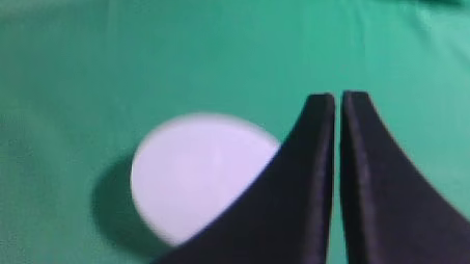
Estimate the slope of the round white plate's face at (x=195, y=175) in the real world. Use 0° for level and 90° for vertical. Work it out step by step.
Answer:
Normal (right, down, forward): (0.21, -0.73, -0.65)
Up: (0.10, -0.78, -0.61)
Result: 7 degrees
